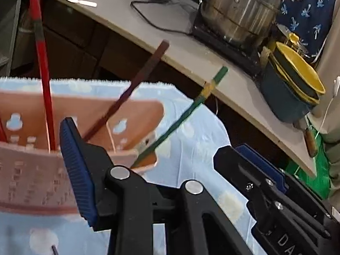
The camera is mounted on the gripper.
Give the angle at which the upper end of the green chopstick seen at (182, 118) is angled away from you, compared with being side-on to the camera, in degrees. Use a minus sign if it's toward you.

-4

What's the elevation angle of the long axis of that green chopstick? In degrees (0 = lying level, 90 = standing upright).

57°.

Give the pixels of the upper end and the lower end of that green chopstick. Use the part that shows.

(226, 66) and (131, 165)

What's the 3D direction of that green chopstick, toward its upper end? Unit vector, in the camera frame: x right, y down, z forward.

(0.73, -0.68, -0.12)

